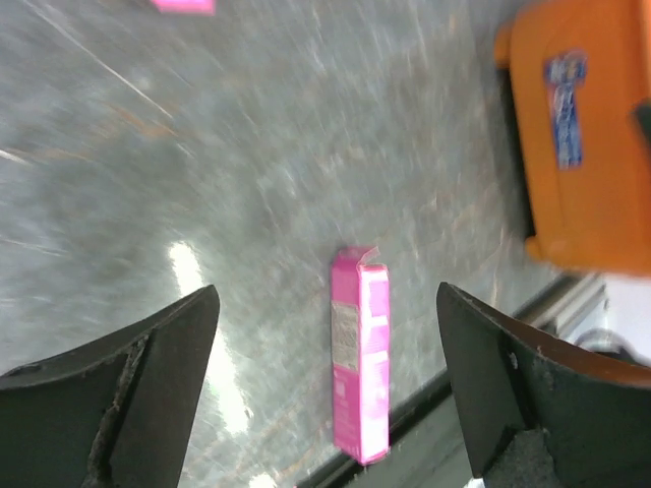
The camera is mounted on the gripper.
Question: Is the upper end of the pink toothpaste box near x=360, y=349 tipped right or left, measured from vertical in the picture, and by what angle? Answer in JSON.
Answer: {"direction": "right", "degrees": 1}

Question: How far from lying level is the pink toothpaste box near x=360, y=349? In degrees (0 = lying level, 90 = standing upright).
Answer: 2 degrees

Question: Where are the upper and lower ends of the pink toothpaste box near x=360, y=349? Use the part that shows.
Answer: x=361, y=247 and x=359, y=464

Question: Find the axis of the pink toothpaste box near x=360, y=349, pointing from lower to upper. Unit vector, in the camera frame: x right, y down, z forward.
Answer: x=0.01, y=-1.00, z=-0.03

